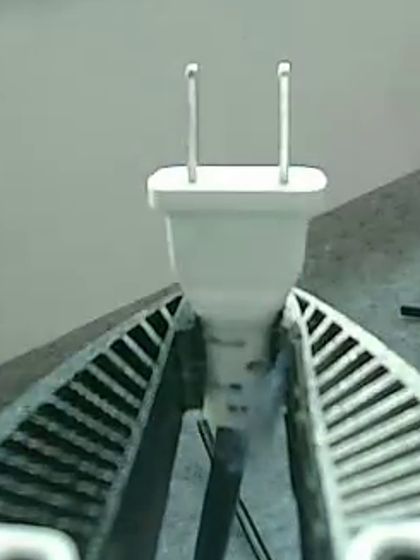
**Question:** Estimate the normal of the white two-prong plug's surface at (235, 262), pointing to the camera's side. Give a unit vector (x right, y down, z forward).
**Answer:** x=-0.15, y=0.51, z=-0.85

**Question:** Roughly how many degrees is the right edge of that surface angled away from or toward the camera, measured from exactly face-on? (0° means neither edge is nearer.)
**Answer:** 8° toward

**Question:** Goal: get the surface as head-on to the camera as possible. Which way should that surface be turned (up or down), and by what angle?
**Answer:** turn it 30° up

